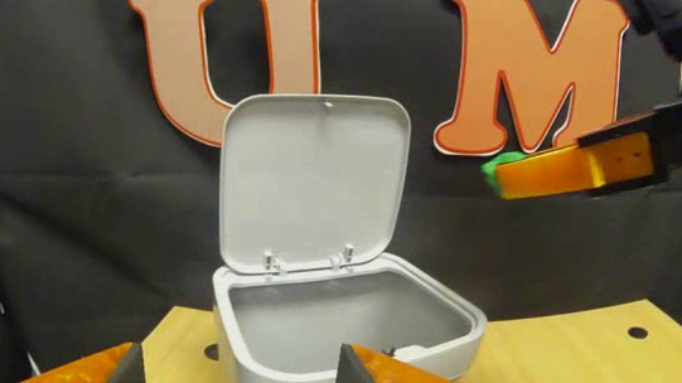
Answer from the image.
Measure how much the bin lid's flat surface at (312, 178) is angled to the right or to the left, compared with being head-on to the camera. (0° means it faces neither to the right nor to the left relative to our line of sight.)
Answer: 22 degrees to the right.
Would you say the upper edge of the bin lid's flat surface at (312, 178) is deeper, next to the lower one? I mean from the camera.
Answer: No.
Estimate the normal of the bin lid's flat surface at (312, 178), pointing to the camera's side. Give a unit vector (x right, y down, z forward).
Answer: (0.42, 0.35, -0.84)
